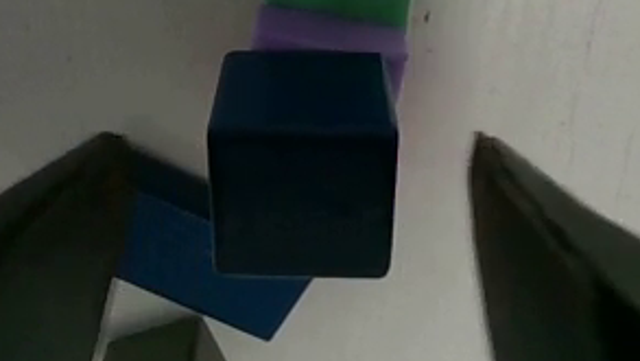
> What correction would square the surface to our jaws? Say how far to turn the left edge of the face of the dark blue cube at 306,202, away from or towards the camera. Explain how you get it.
Normal (right, down, forward): [0.00, 0.53, -0.85]
Line between the fingertips: [1.00, 0.01, -0.02]
Result: Turn it away from the camera by 1 degree
